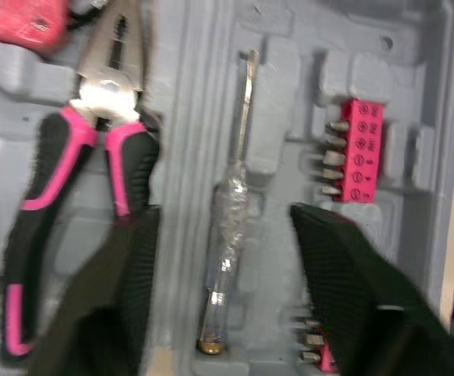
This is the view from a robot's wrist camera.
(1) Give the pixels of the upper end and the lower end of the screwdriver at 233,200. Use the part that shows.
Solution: 252,50 and 213,354
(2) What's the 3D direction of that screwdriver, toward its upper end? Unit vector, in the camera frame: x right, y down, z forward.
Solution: [0.13, -0.99, 0.04]
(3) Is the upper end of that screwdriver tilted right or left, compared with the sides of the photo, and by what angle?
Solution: 7° right
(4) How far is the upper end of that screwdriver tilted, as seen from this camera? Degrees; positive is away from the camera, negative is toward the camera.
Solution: 0
